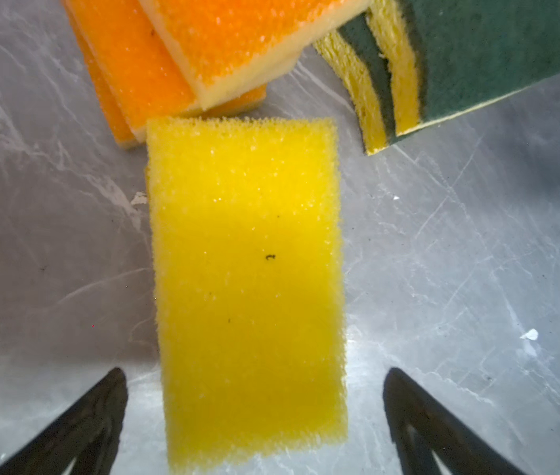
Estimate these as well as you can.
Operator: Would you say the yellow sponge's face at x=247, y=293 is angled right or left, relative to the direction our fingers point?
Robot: right
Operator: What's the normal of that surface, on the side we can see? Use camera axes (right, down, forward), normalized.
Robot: x=0.25, y=0.03, z=-0.97
